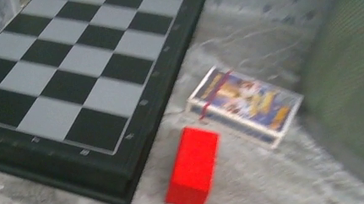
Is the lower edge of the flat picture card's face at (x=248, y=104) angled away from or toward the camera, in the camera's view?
Toward the camera.
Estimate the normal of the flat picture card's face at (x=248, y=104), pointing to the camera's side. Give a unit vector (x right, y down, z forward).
(0.15, -0.74, -0.66)
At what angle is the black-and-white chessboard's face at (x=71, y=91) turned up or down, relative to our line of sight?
52 degrees up.
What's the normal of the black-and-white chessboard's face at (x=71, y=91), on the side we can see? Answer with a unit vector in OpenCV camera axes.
(0.15, -0.76, -0.63)
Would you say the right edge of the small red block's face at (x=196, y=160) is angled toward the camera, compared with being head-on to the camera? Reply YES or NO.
NO
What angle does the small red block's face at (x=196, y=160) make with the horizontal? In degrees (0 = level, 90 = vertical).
1 degree.
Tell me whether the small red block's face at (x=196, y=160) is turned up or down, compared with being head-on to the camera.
Up.
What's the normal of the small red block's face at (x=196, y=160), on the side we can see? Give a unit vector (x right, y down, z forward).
(0.16, -0.74, -0.65)
